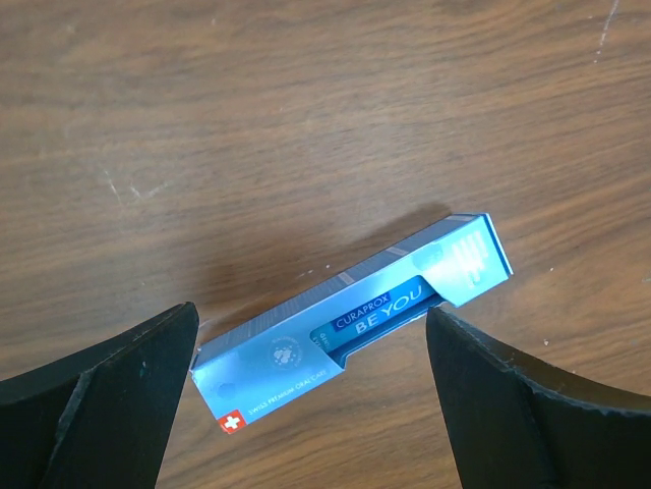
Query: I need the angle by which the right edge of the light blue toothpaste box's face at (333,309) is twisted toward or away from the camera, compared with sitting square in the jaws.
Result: 9° away from the camera
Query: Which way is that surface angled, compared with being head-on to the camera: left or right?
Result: right
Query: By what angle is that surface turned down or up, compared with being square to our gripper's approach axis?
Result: 42° up
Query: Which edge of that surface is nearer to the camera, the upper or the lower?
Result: the upper edge
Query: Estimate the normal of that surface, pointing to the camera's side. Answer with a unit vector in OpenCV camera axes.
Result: (0.16, 0.10, -0.98)
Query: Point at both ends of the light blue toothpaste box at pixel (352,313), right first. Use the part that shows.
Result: (496,228) and (203,399)
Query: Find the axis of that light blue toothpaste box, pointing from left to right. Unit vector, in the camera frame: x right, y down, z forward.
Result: (0.87, -0.48, 0.12)
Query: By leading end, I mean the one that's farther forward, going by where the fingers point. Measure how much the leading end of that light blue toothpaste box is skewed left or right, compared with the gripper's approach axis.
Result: 63° right
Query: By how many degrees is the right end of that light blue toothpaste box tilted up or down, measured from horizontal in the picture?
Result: 30° up
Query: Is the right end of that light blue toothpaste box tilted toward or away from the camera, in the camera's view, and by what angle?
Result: 6° away from the camera
